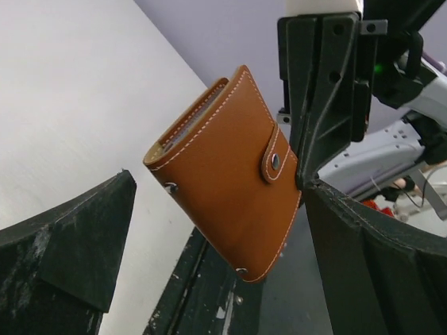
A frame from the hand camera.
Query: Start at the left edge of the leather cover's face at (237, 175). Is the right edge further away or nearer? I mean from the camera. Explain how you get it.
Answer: Normal (right, down, forward): x=0.67, y=0.11, z=-0.74
Result: further away
